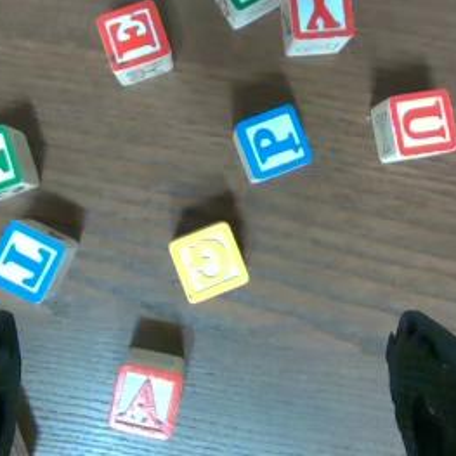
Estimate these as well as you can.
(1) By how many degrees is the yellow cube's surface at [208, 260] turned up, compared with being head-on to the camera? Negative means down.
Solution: -7
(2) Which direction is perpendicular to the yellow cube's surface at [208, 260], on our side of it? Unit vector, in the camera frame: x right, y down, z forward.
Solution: [0.04, 0.07, -1.00]
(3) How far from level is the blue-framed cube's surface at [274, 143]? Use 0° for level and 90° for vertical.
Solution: 1 deg
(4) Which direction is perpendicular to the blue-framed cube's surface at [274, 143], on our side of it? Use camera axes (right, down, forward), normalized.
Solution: [0.03, 0.04, -1.00]
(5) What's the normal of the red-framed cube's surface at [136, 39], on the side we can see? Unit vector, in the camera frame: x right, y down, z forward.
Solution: [0.01, 0.05, -1.00]
